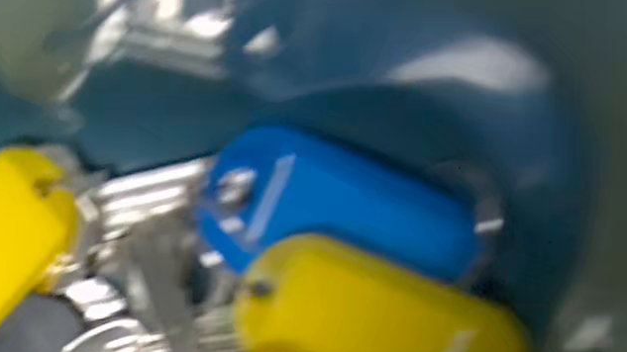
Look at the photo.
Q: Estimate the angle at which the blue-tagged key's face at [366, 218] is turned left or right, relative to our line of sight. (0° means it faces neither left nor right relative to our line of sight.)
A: 4° right.
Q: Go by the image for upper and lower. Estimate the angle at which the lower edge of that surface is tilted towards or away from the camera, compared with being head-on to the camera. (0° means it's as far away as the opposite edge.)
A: 3° away.
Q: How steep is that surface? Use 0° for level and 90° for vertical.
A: 12°.
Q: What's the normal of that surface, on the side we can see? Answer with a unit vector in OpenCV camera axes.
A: [0.01, 0.00, -1.00]
